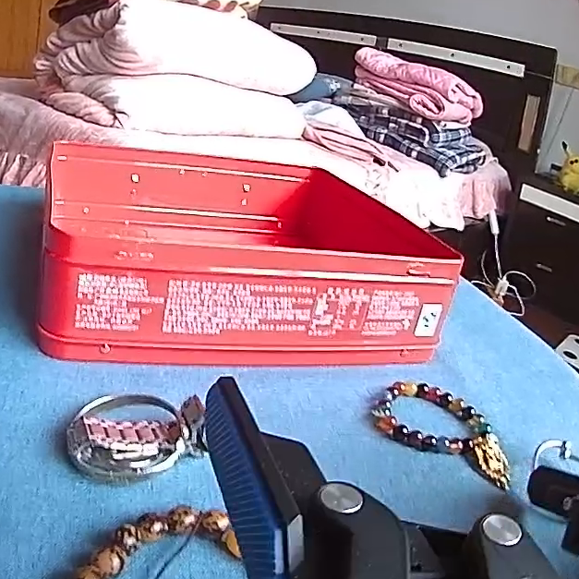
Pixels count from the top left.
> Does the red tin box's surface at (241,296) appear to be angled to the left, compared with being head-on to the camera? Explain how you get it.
Normal (right, down, forward): (0.37, 0.42, -0.83)
Result: No.
